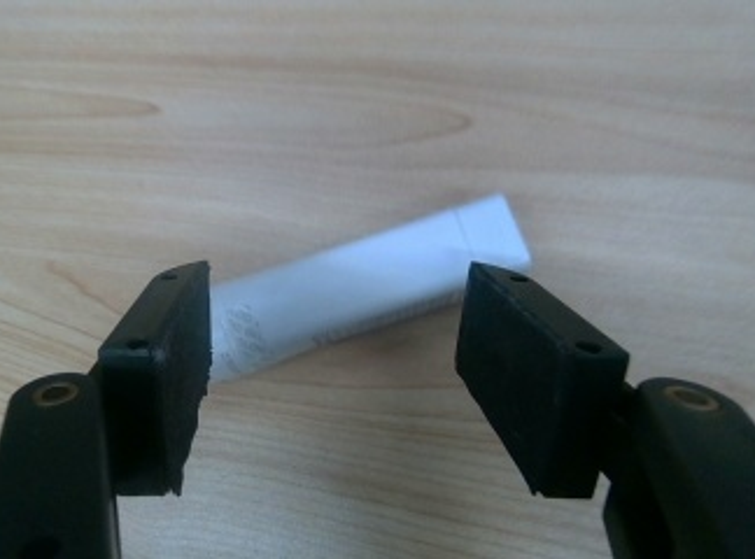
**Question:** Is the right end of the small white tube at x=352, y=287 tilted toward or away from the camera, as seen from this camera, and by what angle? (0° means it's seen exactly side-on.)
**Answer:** 0°.

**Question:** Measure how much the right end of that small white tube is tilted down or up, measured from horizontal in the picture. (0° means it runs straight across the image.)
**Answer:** Up by 22°.

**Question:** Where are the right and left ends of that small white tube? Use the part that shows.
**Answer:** x=515, y=221 and x=199, y=348

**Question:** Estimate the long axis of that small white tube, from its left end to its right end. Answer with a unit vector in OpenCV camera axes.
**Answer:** [0.93, -0.38, 0.05]

